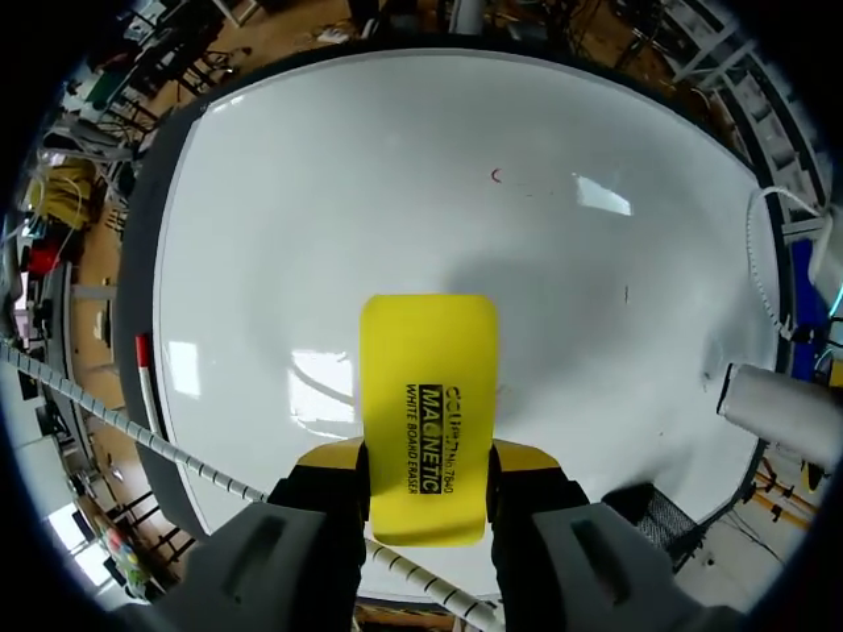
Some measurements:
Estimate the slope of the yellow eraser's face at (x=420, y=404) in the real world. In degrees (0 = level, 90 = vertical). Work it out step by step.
Normal (right, down, forward): [0.00, -0.13, -0.99]
Up: [-0.06, 0.01, -1.00]
Result: 9 deg
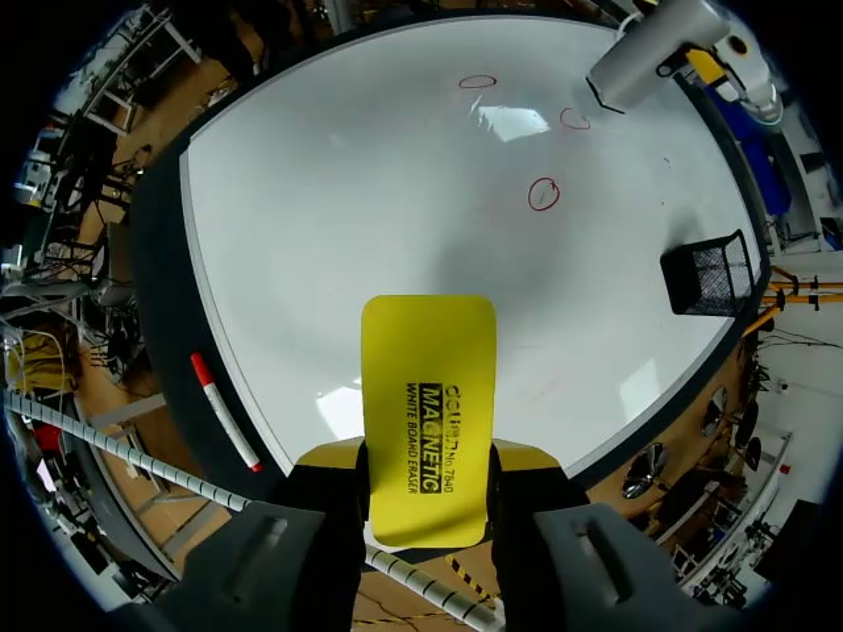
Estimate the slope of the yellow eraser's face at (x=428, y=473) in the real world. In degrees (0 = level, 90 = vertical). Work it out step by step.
Normal (right, down, forward): [0.05, -0.01, -1.00]
Up: [-0.01, 0.02, -1.00]
Result: 4 deg
